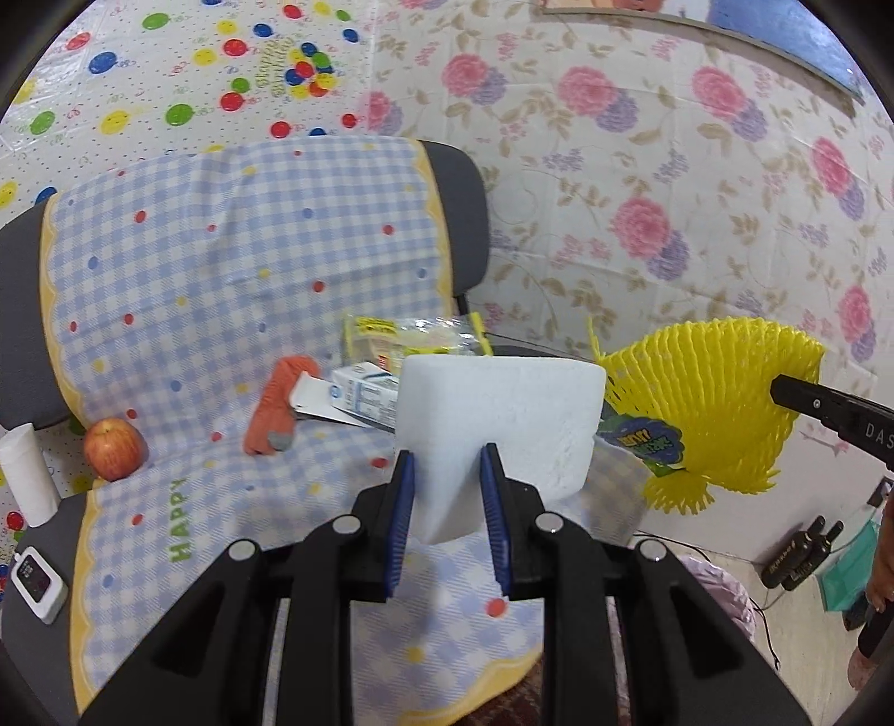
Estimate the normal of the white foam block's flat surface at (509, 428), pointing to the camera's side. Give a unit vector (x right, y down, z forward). x=0.50, y=0.11, z=-0.86
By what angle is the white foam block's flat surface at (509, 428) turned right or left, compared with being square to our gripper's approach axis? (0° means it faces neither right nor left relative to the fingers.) Right by 29 degrees.
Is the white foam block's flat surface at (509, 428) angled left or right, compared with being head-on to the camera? Right.
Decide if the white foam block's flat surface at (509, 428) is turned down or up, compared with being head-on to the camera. Down.
